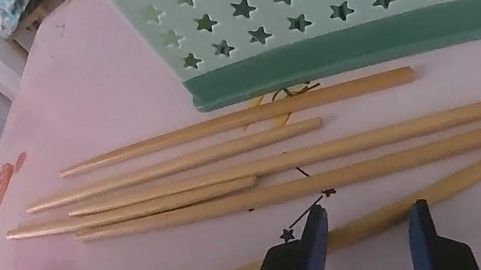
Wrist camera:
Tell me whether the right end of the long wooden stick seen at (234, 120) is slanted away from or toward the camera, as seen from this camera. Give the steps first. Ends: right (414, 73); left (61, 174)
Axis, left to right (right, down, forward): (0.86, -0.23, -0.45)
Result: toward the camera
